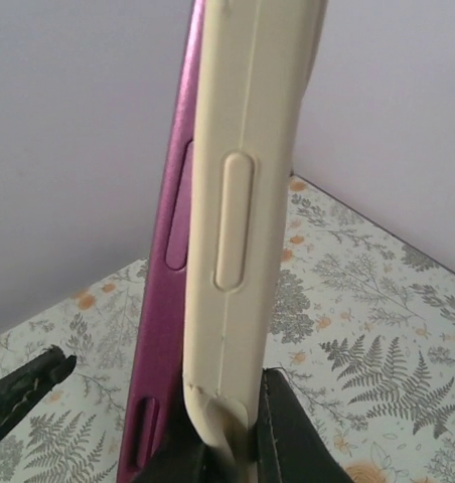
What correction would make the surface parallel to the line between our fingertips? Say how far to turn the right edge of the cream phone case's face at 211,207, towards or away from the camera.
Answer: Turn it towards the camera by 8 degrees.
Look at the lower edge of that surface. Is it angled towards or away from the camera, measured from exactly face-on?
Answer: Away from the camera.
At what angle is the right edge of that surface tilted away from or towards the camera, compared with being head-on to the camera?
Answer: Away from the camera by 4 degrees.
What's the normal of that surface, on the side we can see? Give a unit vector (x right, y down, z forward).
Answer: x=0.10, y=0.36, z=-0.93
